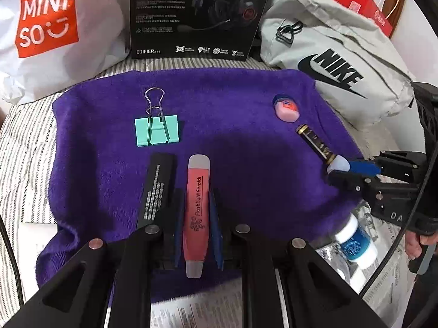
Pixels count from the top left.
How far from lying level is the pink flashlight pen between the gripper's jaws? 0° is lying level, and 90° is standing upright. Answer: 4°
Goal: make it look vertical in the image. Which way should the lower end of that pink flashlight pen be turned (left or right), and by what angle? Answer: turn it right by 3°
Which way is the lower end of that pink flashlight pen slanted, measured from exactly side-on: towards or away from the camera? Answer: towards the camera
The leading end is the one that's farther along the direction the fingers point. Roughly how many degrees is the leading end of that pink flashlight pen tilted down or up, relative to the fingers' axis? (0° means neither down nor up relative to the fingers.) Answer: up by 45°
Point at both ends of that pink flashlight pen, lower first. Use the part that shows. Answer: x=193, y=278 and x=200, y=154
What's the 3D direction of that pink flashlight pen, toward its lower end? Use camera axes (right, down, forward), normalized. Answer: [0.00, 0.91, -0.42]
